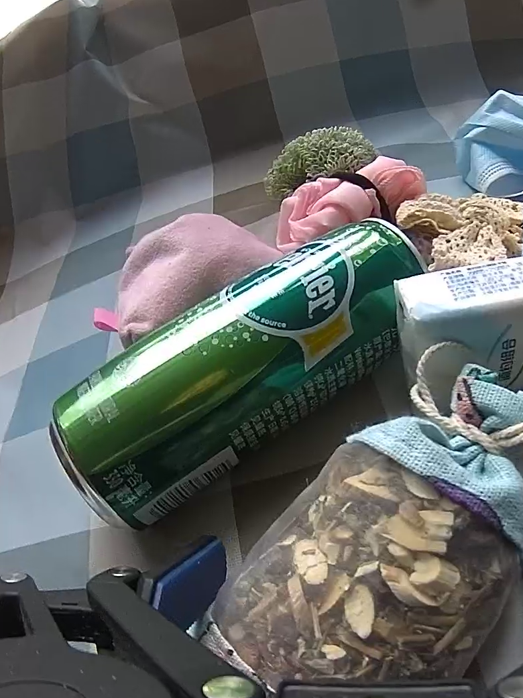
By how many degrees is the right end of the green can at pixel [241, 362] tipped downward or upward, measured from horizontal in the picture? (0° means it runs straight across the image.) 36° up
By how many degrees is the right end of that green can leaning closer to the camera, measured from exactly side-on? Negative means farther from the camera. -10
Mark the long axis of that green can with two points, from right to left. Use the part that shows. [414, 245] and [78, 492]
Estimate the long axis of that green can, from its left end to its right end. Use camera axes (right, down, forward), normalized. [0.80, -0.57, 0.20]
